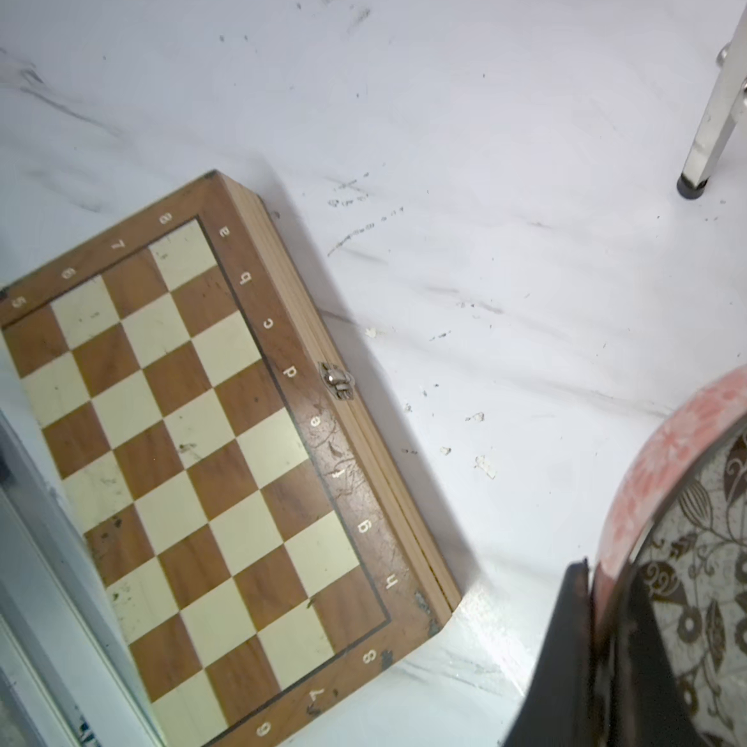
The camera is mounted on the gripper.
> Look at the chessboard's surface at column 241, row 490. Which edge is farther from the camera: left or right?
The left edge.
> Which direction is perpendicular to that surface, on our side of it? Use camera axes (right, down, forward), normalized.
(-0.46, -0.09, -0.89)
